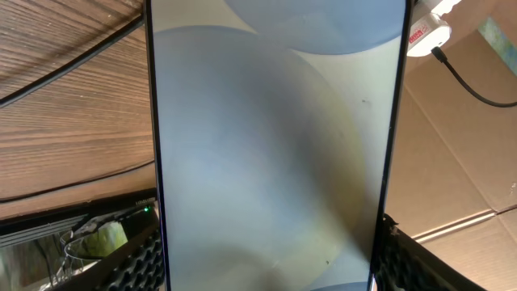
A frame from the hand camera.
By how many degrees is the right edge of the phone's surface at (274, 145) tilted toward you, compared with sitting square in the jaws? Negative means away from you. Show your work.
Normal (right, down, forward): (-0.01, 0.21, -0.98)
Line between the fingertips: (1.00, 0.01, 0.00)
Result: 1

